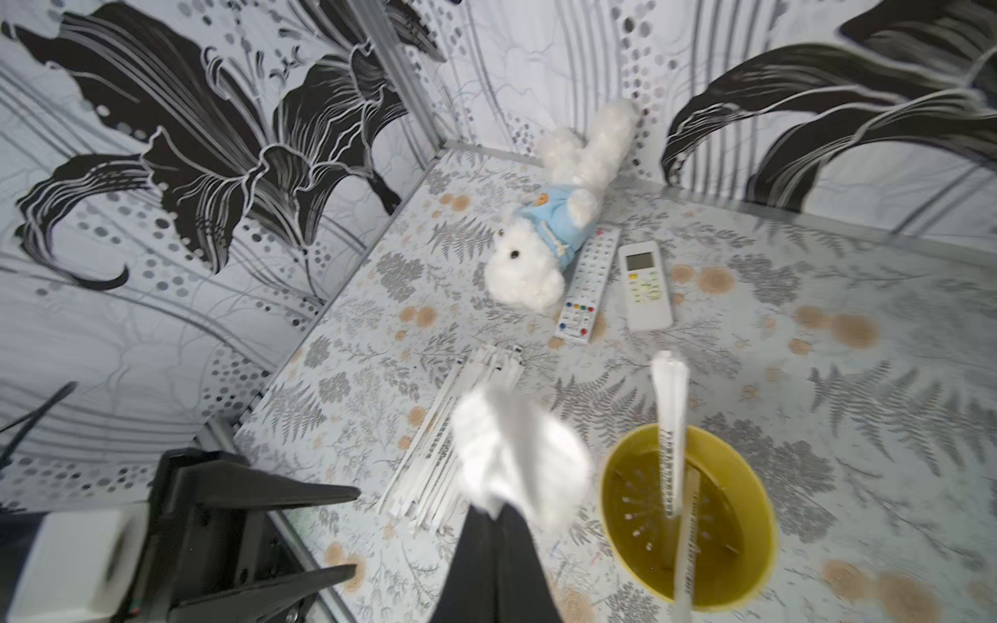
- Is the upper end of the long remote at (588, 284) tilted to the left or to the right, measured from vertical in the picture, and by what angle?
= Right by 18 degrees.
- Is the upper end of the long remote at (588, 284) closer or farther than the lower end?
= Farther.
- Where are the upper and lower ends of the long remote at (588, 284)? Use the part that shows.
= (607, 225) and (570, 341)
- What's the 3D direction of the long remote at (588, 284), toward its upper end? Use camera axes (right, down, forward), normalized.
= [0.37, -0.89, 0.28]
